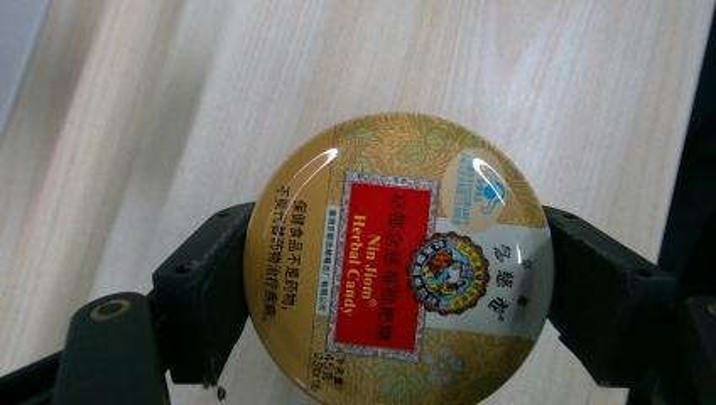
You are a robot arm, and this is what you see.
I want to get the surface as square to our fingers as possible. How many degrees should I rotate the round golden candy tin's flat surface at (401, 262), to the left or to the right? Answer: Turn it 2° to the right
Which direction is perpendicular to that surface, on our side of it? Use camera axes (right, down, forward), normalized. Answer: (-0.03, -0.02, -1.00)
